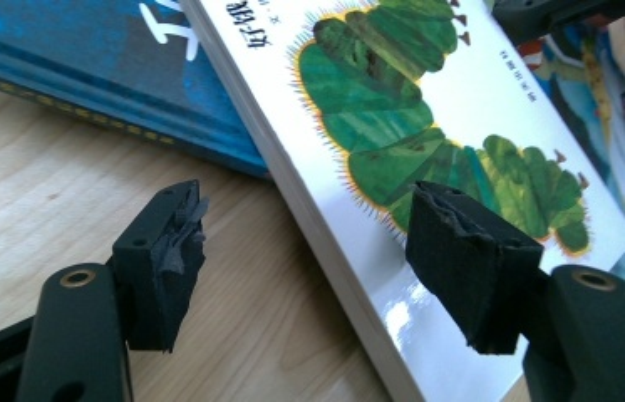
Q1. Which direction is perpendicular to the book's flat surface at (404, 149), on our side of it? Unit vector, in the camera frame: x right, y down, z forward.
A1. x=0.43, y=-0.24, z=-0.87

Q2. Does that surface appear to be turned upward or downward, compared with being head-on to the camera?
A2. up

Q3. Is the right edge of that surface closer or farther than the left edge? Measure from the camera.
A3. farther

